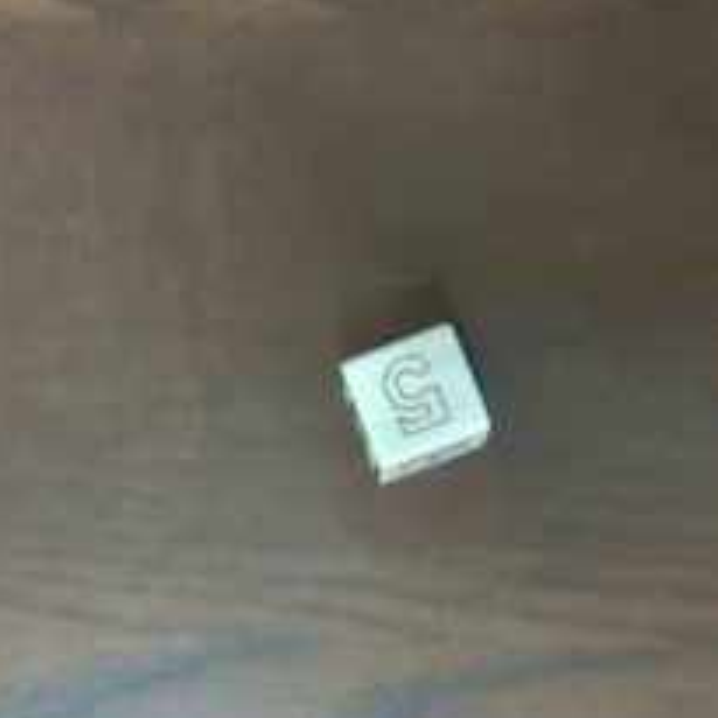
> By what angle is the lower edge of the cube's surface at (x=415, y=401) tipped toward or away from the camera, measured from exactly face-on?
11 degrees toward the camera.
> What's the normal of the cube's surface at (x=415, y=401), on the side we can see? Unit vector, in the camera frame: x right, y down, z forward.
(-0.03, -0.23, -0.97)
